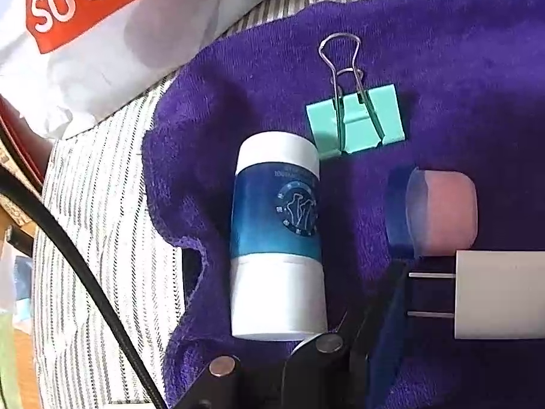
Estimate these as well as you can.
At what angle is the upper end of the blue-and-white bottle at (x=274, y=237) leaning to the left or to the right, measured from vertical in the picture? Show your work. Ends: upper (x=275, y=131); lower (x=284, y=342)
Result: 3 deg left
